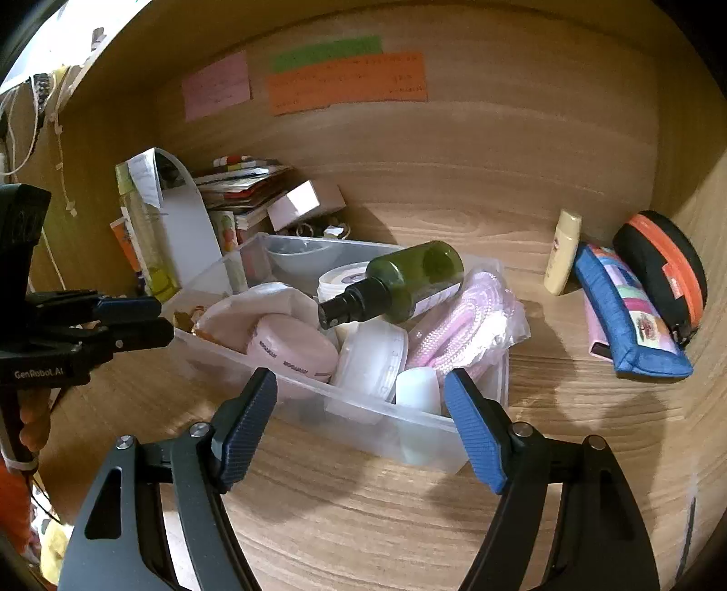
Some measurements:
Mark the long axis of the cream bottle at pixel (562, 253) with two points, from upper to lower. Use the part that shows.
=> (572, 212) and (550, 292)
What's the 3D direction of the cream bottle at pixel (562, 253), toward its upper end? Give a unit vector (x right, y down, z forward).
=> [-0.10, -0.79, -0.60]
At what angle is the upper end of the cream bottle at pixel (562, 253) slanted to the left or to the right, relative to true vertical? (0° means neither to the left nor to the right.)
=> 0 deg
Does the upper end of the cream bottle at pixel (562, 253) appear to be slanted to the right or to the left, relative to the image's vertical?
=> Right
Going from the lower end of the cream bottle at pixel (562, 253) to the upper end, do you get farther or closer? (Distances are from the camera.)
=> Closer
